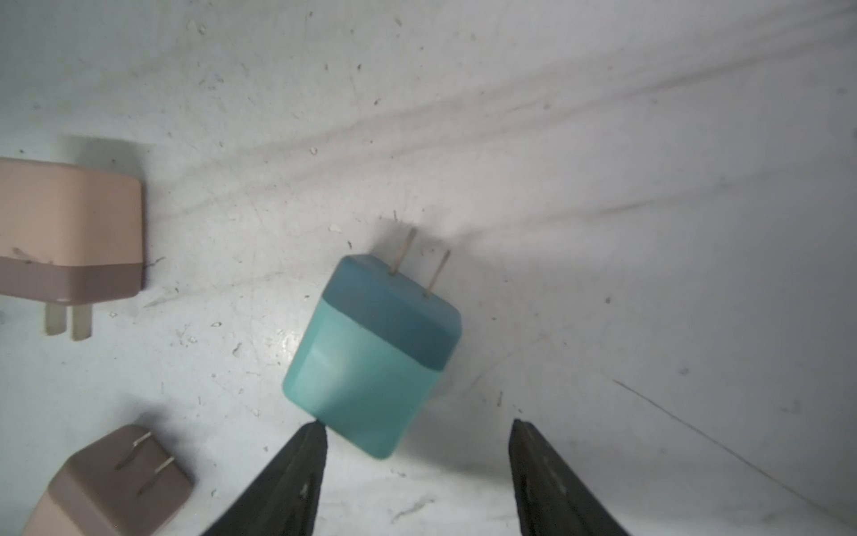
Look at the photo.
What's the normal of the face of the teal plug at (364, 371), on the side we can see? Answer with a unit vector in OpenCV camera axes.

(-0.03, 0.08, -1.00)

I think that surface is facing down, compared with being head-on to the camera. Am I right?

yes

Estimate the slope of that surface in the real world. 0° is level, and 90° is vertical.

5 degrees

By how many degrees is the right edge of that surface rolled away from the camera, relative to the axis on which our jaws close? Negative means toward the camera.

-3

